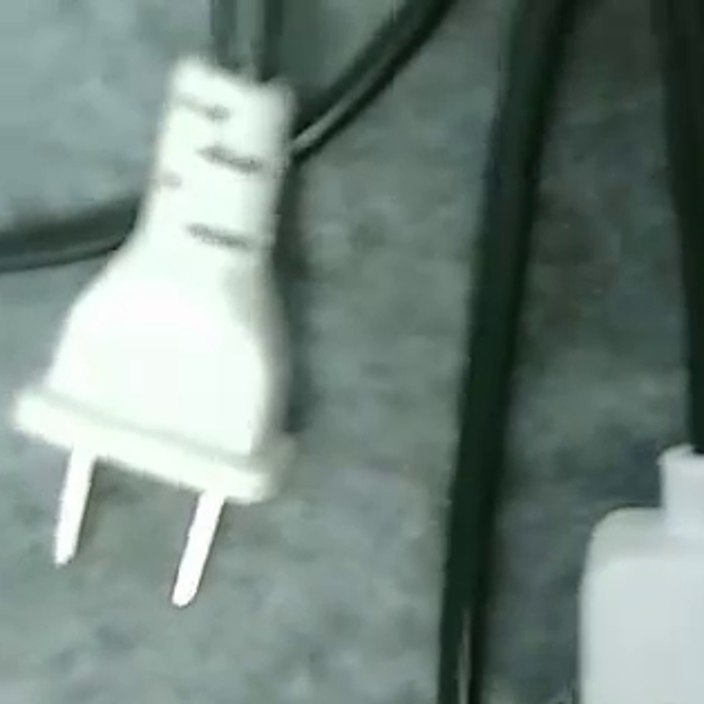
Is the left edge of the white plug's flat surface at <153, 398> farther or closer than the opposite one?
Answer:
Farther.
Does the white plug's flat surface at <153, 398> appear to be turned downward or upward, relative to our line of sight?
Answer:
Down.
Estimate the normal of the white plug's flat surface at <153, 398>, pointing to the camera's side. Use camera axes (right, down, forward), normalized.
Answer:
x=-0.23, y=0.13, z=-0.96
